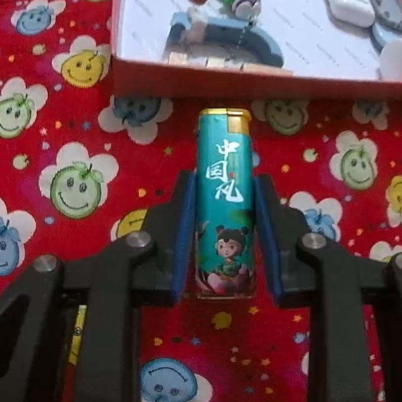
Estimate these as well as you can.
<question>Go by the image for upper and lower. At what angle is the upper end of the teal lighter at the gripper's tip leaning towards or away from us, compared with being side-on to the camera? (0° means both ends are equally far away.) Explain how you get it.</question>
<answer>Ends: upper (230,108); lower (222,298)
Axis, lower to upper (right, down, forward): (0.07, -0.97, 0.21)
Result: 13° away</answer>
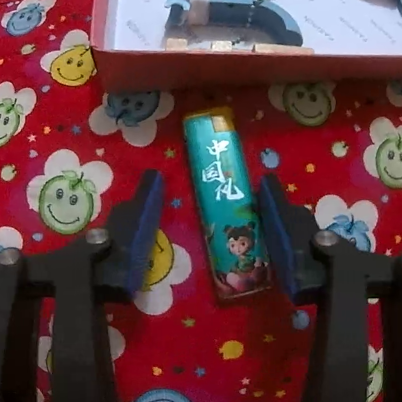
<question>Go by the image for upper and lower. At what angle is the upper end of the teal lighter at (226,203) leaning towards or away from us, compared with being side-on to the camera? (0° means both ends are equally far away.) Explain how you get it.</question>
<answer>Ends: upper (206,110); lower (245,295)
Axis, lower to upper (right, down, forward): (-0.18, -0.96, 0.21)
Result: 12° away</answer>
